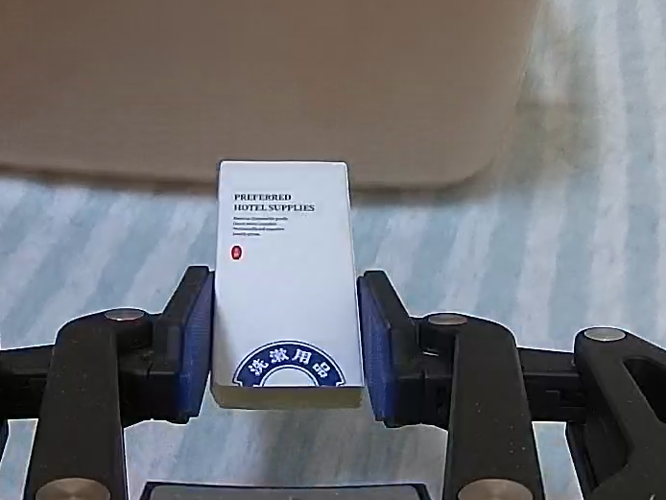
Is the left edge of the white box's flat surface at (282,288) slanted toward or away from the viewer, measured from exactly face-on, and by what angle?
4° away
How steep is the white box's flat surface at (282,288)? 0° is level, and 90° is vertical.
3°
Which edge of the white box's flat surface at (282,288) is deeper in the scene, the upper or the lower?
upper
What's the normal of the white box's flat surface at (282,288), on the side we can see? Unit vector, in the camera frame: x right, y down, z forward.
x=0.00, y=-0.58, z=-0.82
